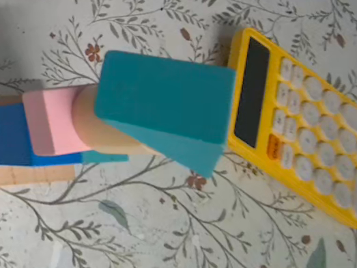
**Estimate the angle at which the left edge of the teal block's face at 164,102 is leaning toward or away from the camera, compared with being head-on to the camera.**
6 degrees toward the camera

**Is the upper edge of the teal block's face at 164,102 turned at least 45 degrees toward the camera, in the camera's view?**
No

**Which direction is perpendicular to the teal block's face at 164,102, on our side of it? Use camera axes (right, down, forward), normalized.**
[0.12, -0.33, -0.94]

